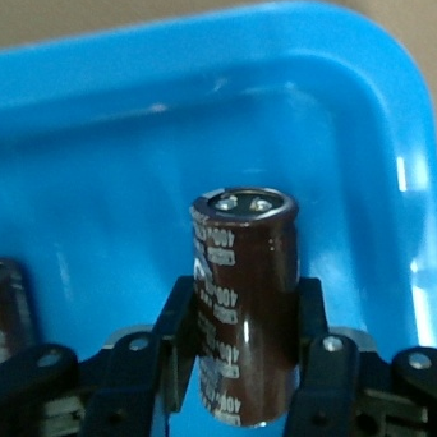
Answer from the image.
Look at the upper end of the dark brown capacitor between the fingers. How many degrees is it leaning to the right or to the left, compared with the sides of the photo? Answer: 0 degrees
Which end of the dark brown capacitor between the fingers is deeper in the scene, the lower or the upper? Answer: the lower end
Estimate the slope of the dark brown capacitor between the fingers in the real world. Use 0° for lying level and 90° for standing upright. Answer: 1 degree
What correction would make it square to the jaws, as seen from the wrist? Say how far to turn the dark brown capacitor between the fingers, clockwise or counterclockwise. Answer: turn it counterclockwise by 2 degrees
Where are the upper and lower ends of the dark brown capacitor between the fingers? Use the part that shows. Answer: column 246, row 188 and column 247, row 426
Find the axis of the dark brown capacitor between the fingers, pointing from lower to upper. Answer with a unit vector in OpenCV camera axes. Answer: x=-0.02, y=-0.95, z=-0.31
